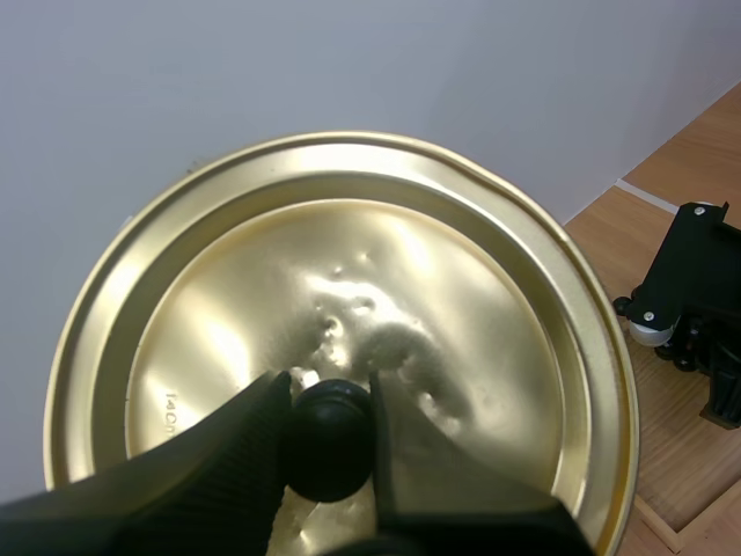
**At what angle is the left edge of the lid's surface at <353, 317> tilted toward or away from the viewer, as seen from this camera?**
away from the viewer by 5 degrees

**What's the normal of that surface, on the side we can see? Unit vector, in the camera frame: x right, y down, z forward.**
[-0.06, -0.08, -0.99]

